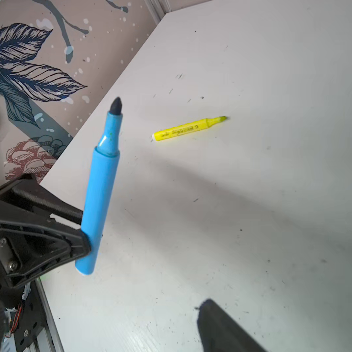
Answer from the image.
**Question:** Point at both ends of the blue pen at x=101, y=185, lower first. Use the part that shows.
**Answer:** x=86, y=274 and x=115, y=97

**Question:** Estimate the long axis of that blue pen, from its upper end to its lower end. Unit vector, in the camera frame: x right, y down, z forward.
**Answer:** (-0.30, 0.86, 0.42)

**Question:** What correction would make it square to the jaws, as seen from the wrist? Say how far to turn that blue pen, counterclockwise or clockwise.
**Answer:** Turn it CCW by 8 degrees

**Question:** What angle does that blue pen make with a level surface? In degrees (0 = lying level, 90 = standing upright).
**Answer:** 40 degrees

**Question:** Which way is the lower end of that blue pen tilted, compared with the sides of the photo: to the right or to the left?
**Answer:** Left

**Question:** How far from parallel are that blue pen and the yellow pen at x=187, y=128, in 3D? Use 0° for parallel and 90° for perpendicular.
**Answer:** 58 degrees

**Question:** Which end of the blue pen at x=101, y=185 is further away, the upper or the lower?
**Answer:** Lower

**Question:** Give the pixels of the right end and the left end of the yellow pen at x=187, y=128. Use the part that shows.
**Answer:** x=227, y=117 and x=153, y=137

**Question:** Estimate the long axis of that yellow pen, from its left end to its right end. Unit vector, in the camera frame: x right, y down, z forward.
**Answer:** (0.92, -0.12, -0.38)

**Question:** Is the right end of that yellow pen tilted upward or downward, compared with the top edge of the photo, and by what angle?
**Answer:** Up by 15 degrees

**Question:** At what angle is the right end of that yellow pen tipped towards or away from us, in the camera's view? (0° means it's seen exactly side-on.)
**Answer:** Towards by 19 degrees

